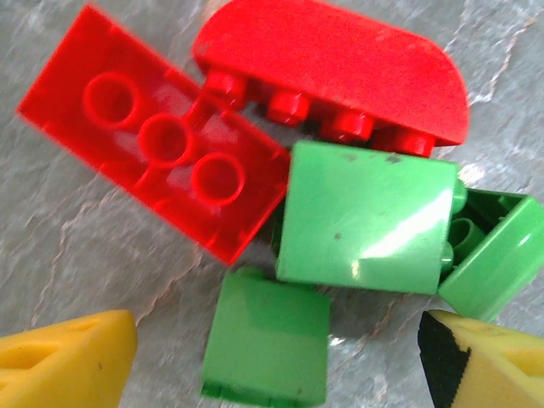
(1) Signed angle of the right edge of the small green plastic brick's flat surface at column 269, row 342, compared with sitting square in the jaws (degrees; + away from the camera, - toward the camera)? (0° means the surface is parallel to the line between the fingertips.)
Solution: 11
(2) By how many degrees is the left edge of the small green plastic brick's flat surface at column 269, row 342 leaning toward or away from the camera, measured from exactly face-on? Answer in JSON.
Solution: {"direction": "toward", "degrees": 10}
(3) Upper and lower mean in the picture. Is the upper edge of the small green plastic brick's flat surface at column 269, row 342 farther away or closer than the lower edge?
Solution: farther away
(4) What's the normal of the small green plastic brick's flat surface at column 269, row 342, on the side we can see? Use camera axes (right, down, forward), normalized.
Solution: (0.17, -0.52, -0.84)
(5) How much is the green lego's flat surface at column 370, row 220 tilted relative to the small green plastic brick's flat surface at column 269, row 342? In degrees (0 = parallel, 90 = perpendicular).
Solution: 37°
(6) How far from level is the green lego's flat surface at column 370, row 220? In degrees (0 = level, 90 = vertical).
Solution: 4°
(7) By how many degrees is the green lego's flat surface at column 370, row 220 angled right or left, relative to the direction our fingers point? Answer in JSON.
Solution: {"direction": "right", "degrees": 1}
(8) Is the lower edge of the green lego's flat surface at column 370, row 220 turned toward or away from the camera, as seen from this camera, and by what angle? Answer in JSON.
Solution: {"direction": "away", "degrees": 7}
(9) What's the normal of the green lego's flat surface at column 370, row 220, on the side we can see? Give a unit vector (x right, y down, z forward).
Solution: (0.00, 0.07, -1.00)
